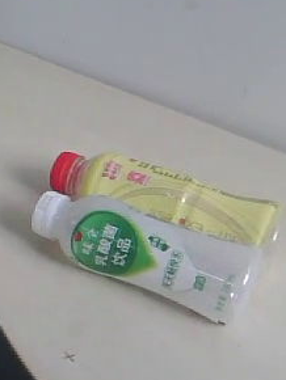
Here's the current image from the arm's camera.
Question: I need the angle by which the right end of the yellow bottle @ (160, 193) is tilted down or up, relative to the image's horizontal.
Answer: 18 degrees down.

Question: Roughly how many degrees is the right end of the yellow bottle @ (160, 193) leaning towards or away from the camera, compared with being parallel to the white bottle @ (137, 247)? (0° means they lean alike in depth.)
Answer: 4 degrees towards.

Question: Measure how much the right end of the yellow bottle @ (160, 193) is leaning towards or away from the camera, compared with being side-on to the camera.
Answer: 18 degrees towards.

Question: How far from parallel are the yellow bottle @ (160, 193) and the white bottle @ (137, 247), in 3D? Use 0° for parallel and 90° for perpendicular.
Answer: 4 degrees.

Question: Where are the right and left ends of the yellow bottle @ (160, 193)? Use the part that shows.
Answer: (277, 231) and (55, 159)

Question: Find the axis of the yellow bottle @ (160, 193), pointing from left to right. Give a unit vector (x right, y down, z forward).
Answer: [0.90, 0.30, -0.32]

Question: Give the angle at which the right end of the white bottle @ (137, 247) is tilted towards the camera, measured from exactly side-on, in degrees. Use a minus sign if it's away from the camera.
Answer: 14

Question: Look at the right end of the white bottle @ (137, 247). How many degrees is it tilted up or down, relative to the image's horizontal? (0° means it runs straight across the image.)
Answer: 22 degrees down.

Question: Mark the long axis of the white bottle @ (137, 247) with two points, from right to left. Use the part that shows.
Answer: (250, 292) and (35, 207)

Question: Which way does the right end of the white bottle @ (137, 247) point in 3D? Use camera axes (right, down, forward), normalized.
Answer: [0.91, 0.33, -0.26]

